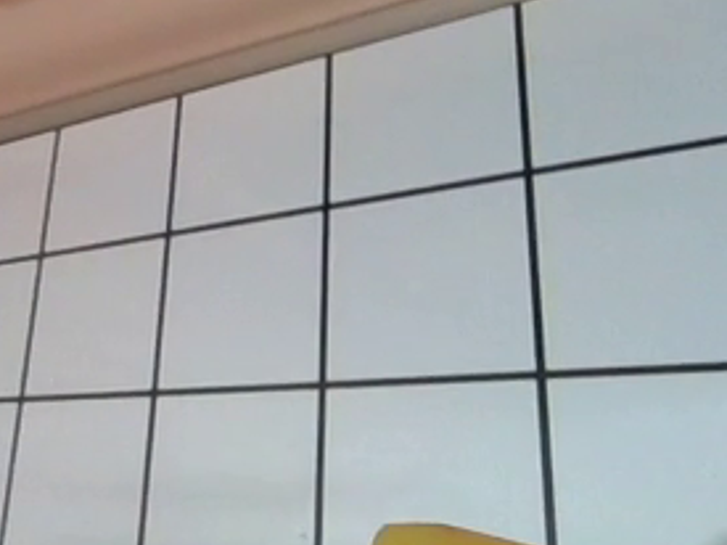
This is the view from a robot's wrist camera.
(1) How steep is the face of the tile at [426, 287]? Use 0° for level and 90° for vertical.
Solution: 0°.
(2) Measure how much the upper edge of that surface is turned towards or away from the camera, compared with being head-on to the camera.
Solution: 22° away.
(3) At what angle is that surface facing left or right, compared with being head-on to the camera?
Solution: 23° left.
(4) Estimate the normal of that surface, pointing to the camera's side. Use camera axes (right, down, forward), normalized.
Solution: [-0.40, -0.35, -0.84]
